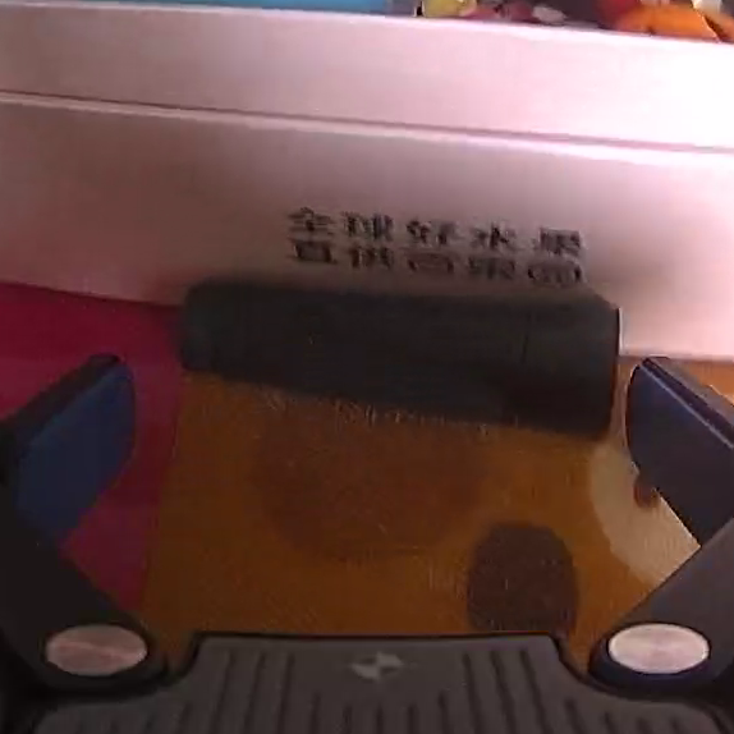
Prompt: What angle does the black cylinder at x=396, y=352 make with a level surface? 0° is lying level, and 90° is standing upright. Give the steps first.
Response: Ends: right x=619, y=370; left x=175, y=327
Axis, left to right (right, down, forward): [0.97, 0.10, -0.21]
Up: [-0.04, -0.57, -0.82]
Result: 5°.

